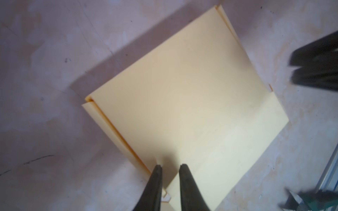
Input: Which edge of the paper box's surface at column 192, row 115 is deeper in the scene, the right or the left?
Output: the right edge
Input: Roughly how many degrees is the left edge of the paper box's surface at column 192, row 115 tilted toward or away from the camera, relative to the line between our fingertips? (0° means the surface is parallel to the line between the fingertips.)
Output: toward the camera by 14°
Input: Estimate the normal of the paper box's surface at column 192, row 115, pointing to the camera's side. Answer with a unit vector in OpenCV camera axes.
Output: [0.23, -0.02, -0.97]
